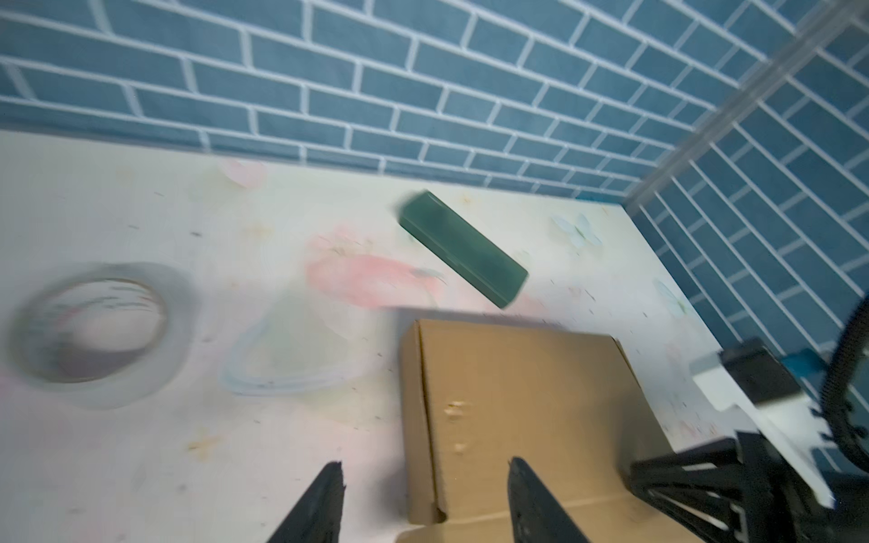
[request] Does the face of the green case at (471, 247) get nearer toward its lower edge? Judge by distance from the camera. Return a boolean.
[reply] True
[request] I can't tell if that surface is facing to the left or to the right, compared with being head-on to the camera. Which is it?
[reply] Right
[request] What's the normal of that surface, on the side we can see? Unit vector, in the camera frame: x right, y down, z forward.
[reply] x=0.34, y=-0.55, z=-0.76
